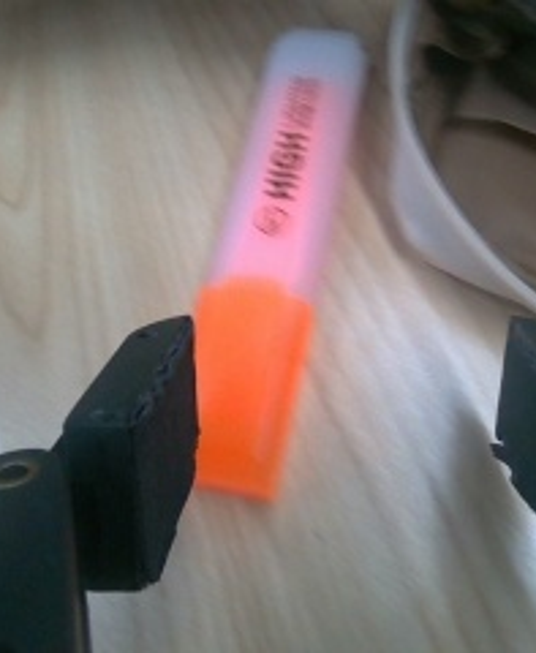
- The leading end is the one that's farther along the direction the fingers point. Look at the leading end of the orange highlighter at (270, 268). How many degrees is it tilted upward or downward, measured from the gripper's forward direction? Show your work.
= Ends: upper (322, 28); lower (221, 493)
Axis, lower to upper (right, down, forward): [0.19, -0.90, 0.40]
Fingers: [0.04, -0.31, 0.95]
Result: upward by 47 degrees
